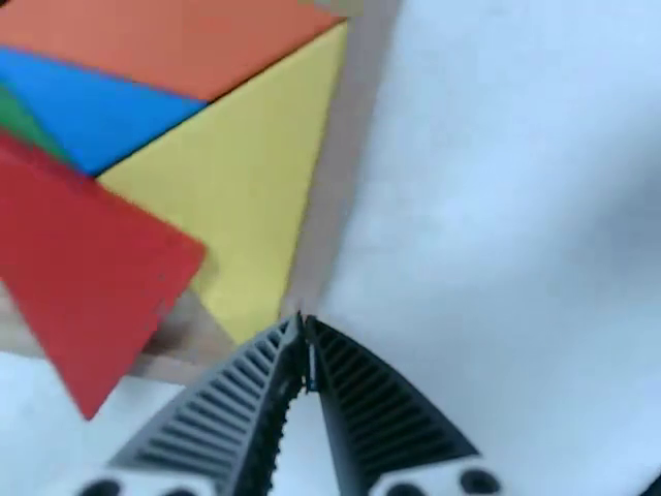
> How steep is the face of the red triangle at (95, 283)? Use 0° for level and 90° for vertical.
16°
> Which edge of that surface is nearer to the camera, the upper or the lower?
The upper edge
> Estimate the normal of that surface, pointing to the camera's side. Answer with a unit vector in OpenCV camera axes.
x=0.25, y=0.36, z=-0.90
